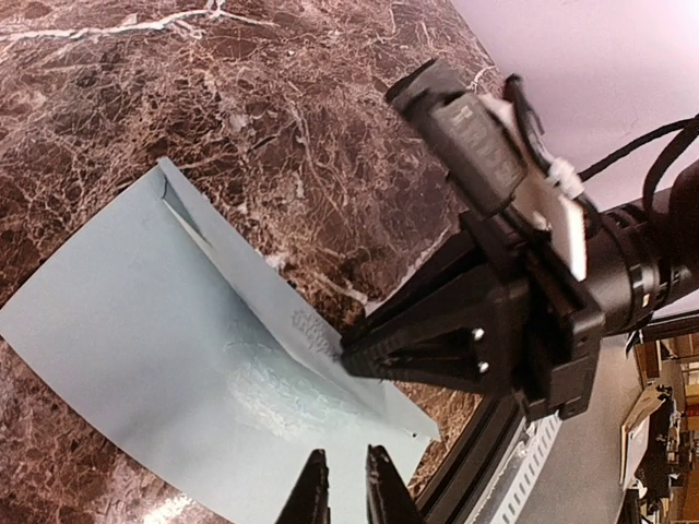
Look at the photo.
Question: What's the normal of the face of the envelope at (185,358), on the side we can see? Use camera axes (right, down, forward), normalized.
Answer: x=0.58, y=-0.23, z=-0.78

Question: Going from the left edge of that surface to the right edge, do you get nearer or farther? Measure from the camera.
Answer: farther

